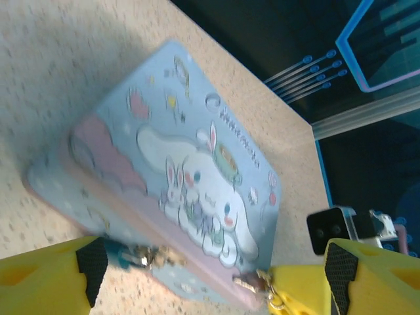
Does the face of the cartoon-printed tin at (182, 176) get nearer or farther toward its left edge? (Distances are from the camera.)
nearer
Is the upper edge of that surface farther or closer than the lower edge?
farther
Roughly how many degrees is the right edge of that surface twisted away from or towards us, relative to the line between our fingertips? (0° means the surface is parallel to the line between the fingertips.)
away by 50 deg
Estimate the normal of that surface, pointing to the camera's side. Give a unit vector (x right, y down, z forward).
x=0.75, y=-0.28, z=-0.60
